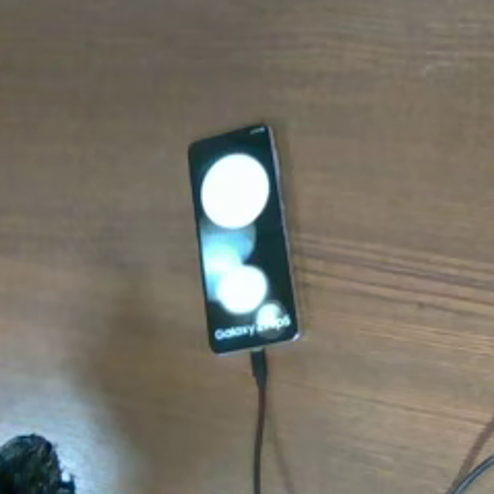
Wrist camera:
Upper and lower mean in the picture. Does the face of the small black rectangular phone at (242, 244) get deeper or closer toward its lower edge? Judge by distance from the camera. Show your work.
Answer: Normal (right, down, forward): [-0.47, -0.15, -0.87]
Result: closer
